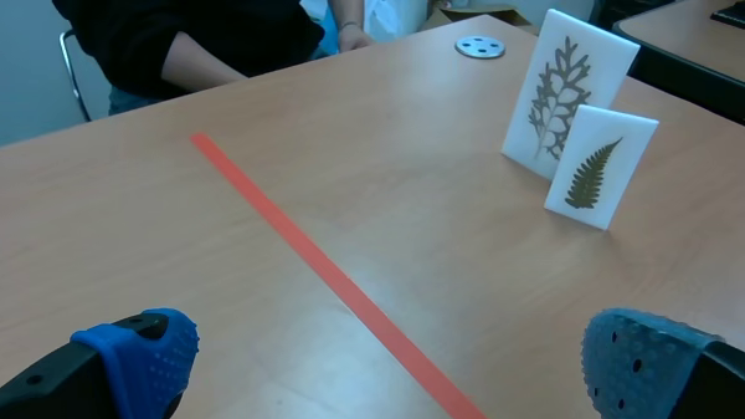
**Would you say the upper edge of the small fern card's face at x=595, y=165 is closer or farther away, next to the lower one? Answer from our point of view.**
Closer.

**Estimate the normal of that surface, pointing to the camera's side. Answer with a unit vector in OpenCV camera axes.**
x=-0.47, y=0.50, z=-0.72

